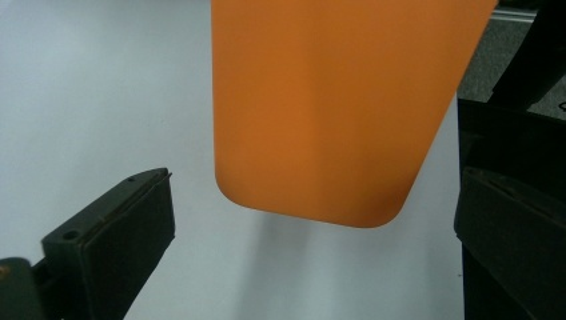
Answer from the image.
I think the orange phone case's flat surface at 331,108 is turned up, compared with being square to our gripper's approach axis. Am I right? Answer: No.
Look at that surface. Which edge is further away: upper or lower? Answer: The lower edge.
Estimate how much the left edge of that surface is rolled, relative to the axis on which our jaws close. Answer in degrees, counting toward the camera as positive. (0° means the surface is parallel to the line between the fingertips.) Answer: -7
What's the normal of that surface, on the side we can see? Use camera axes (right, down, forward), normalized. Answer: x=-0.13, y=0.55, z=-0.82
